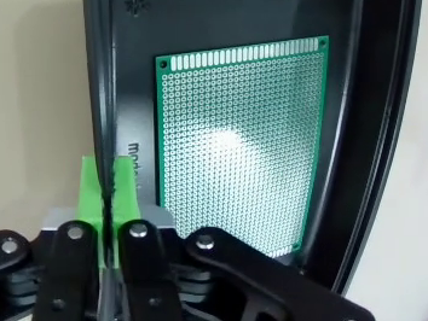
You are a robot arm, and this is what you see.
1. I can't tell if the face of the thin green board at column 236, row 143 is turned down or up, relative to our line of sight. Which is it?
Down
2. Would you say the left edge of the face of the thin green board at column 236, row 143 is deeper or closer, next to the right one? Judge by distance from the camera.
Closer
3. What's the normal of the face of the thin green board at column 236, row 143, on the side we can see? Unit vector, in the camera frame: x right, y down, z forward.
[0.38, 0.48, -0.79]
